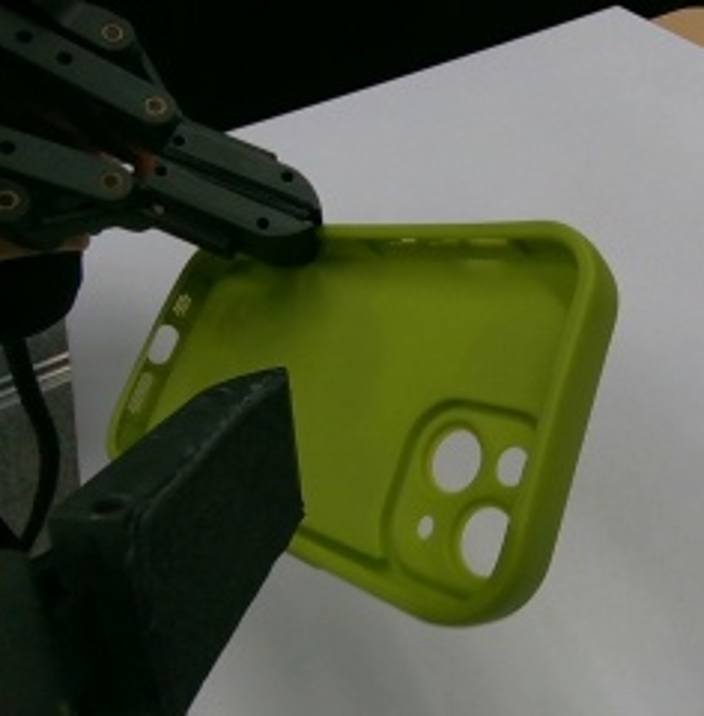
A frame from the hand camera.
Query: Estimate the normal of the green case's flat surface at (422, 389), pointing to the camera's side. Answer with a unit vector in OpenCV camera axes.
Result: [-0.71, -0.31, -0.63]
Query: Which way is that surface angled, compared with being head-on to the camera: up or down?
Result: Up
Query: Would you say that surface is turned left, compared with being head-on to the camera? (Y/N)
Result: Y
